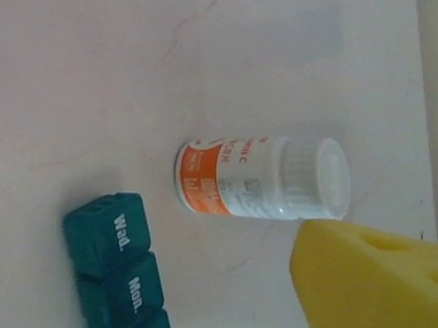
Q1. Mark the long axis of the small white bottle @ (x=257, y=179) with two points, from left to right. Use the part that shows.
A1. (x=175, y=176) and (x=350, y=182)

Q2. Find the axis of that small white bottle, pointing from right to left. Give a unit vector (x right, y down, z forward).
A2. x=-0.88, y=0.01, z=0.48

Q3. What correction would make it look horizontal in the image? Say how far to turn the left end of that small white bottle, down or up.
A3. turn it down by 2 degrees

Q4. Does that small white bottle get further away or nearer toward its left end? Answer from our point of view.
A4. further away

